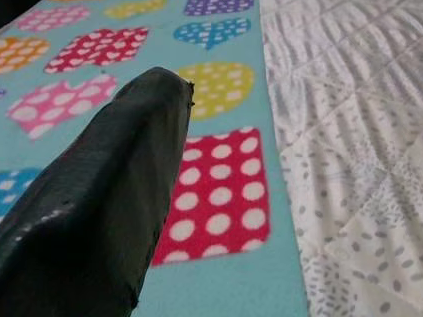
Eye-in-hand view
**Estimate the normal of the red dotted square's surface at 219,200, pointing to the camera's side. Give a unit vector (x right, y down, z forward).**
(-0.18, -0.75, -0.64)

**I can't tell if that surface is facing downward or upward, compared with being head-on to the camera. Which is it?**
upward

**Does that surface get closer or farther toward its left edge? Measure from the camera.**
farther

